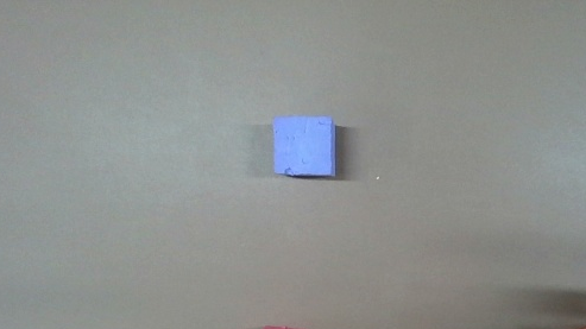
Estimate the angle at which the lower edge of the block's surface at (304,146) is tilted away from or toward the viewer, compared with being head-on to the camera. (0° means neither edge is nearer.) toward by 5 degrees
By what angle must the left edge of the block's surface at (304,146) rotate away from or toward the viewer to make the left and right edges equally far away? turn it toward the viewer by 8 degrees
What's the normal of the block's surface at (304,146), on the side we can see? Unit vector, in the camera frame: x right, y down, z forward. [-0.17, -0.05, -0.98]
